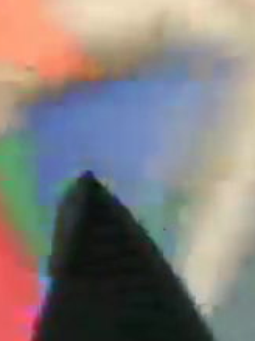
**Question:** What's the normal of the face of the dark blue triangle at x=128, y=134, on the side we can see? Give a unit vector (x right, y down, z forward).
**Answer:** (0.19, 0.28, -0.94)

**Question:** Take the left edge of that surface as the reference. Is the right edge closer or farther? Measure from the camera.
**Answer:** farther

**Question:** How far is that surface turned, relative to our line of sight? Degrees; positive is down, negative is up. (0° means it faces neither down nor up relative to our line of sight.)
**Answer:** 14

